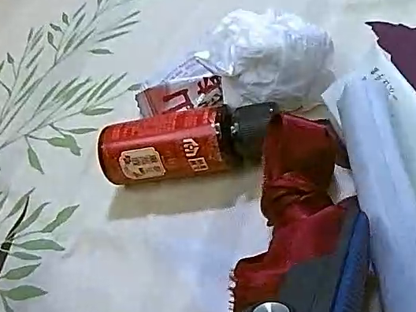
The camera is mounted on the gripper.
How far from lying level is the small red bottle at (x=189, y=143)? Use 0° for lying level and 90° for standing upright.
3°.
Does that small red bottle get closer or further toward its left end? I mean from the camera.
Further.
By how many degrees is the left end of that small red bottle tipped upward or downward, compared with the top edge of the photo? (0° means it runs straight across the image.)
11° down.
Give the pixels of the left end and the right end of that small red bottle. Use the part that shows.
(x=99, y=160) and (x=281, y=126)
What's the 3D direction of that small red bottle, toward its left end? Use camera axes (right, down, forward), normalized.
x=-0.94, y=0.17, z=0.29
